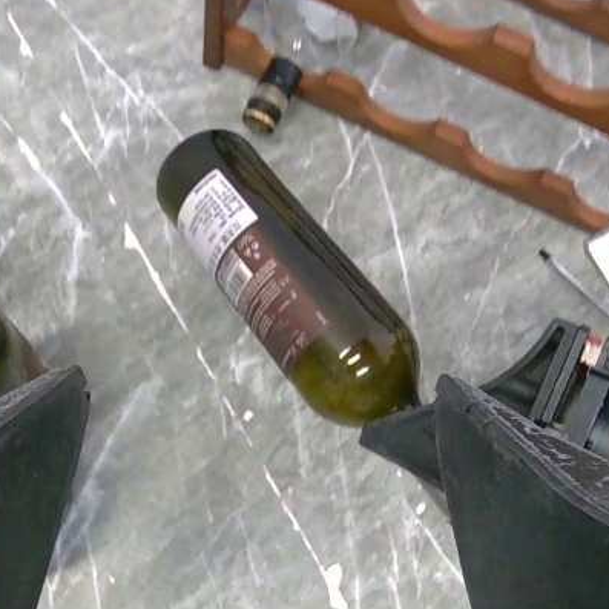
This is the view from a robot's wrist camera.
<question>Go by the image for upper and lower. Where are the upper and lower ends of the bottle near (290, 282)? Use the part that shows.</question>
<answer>(178, 145) and (399, 417)</answer>
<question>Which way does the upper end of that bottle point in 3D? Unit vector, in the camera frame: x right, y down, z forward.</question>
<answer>(-0.59, -0.73, 0.34)</answer>
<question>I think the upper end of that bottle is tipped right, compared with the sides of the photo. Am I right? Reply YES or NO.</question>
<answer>NO</answer>
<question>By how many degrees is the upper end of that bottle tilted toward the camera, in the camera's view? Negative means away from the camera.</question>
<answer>-24</answer>
